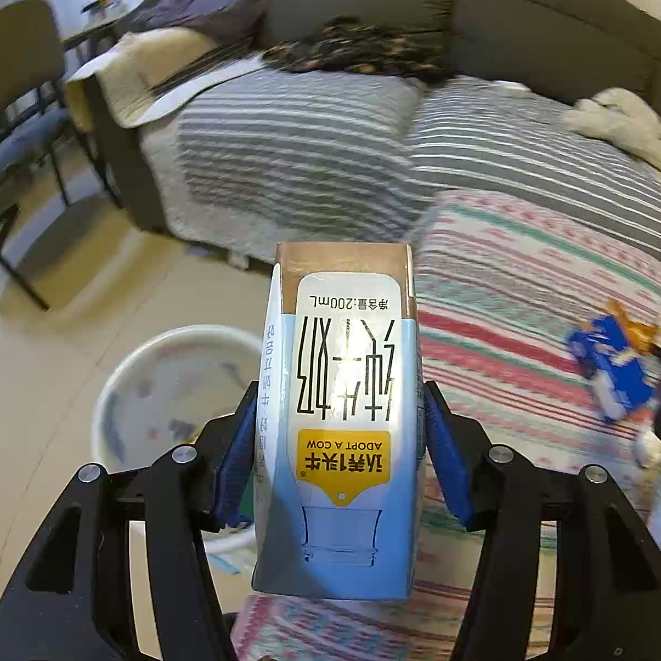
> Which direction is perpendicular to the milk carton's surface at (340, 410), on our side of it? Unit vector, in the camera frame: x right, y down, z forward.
[0.00, -0.36, -0.93]
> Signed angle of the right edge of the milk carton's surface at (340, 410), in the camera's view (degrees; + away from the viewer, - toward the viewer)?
1
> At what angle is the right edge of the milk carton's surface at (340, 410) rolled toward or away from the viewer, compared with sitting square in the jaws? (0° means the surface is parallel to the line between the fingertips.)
away by 1°
